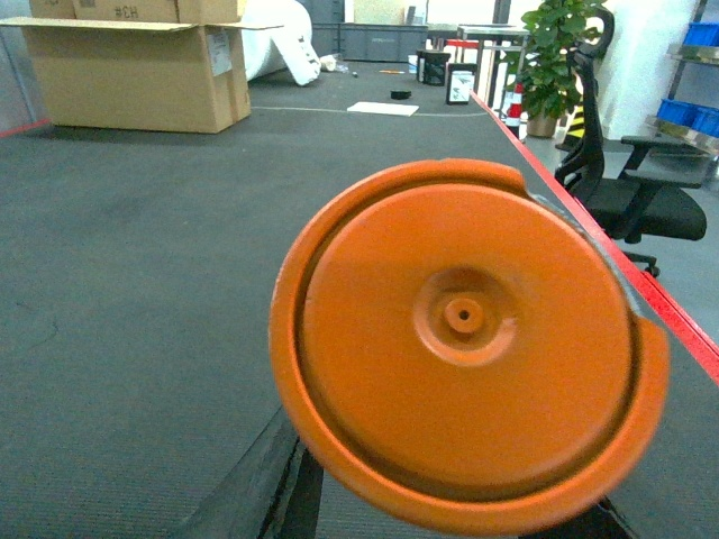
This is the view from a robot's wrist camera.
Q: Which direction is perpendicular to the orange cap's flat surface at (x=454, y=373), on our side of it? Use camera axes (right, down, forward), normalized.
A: [-0.06, 0.04, -1.00]
